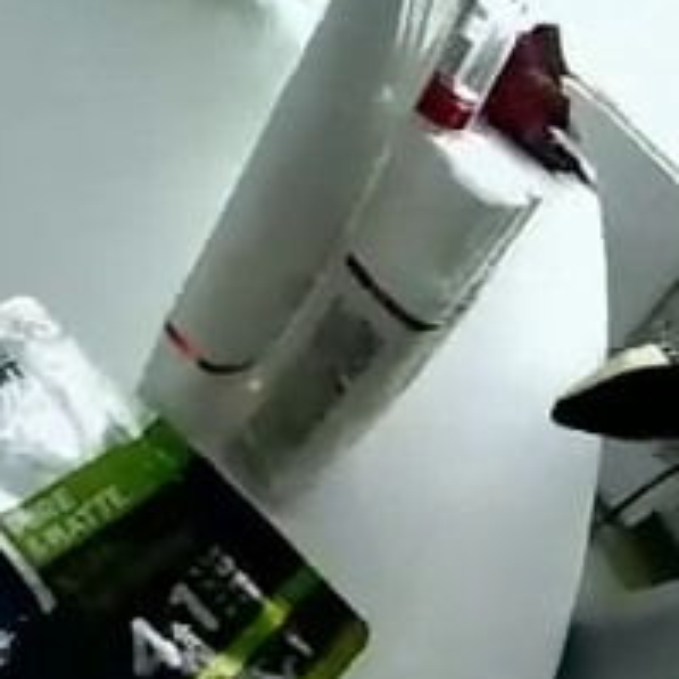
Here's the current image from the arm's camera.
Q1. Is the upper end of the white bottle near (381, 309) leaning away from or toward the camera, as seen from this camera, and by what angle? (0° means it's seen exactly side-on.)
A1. 23 deg toward the camera

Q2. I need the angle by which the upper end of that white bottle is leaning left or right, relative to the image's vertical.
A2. 35 deg right

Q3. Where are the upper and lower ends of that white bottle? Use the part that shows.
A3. (496, 133) and (251, 478)

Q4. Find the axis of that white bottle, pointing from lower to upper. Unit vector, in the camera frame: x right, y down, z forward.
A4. x=0.55, y=-0.72, z=-0.42

